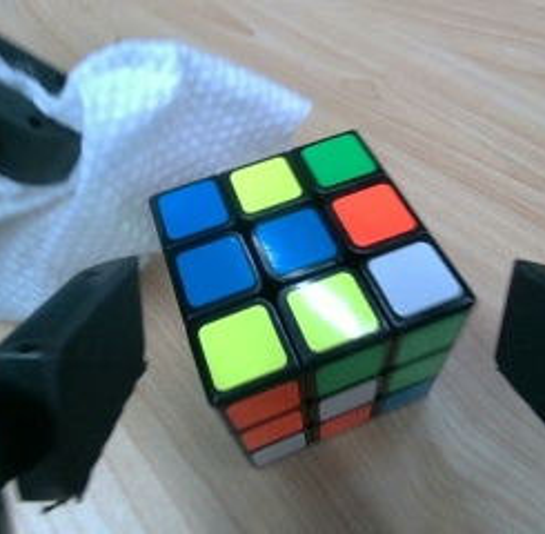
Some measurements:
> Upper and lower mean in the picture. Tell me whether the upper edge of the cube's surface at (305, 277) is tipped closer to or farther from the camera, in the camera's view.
Farther from the camera.
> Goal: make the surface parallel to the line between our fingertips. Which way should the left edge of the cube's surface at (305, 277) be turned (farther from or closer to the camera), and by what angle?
Turn it 5° closer to the camera.
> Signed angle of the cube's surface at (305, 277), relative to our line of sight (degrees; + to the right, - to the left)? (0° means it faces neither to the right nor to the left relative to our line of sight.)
-1
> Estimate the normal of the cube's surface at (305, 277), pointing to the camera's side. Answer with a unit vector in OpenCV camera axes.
x=-0.07, y=-0.53, z=-0.84
